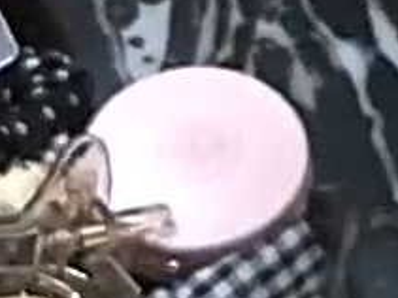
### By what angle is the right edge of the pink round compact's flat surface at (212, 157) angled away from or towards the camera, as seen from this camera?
towards the camera by 4°

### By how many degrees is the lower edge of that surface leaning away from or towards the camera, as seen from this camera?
towards the camera by 36°

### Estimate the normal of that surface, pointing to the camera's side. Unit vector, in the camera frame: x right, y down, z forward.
[-0.06, -0.60, -0.80]

